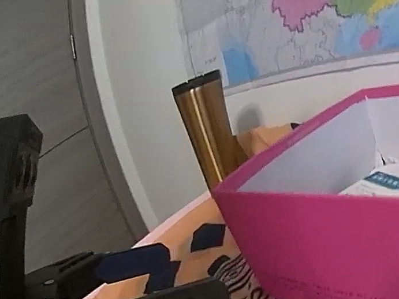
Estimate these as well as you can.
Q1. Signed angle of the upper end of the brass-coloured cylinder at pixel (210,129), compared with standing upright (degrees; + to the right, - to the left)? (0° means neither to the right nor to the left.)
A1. -2

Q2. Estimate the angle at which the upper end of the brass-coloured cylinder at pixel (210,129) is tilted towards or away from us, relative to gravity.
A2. Towards by 6 degrees

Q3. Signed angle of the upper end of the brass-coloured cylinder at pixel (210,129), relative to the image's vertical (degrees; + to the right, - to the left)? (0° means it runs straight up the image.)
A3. -20

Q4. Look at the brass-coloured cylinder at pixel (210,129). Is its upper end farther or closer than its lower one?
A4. Closer

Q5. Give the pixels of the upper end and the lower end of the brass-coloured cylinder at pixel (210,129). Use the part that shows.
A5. (194,78) and (230,179)

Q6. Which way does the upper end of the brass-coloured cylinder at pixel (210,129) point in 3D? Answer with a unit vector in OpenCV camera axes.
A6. [-0.41, -0.87, -0.26]

